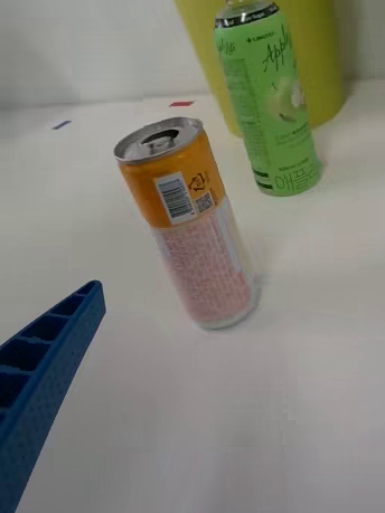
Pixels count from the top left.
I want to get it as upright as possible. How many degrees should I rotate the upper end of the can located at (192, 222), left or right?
0 degrees
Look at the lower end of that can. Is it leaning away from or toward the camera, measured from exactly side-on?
Away
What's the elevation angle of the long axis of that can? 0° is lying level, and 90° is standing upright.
89 degrees
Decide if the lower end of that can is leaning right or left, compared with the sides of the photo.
Right
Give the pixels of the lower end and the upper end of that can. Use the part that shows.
(234, 323) and (152, 123)
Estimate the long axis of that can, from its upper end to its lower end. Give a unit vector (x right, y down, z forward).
(0.33, 0.75, 0.57)
